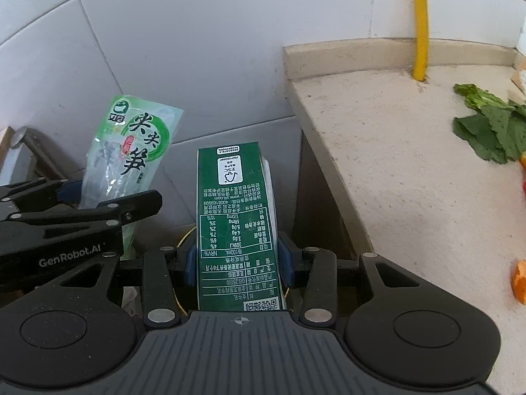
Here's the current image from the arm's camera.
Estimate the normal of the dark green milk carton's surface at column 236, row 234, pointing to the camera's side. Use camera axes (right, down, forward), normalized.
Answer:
x=-0.02, y=-0.48, z=-0.88
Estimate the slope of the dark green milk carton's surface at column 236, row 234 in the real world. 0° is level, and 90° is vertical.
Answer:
4°
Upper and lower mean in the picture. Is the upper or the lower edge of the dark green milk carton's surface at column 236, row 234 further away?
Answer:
Upper
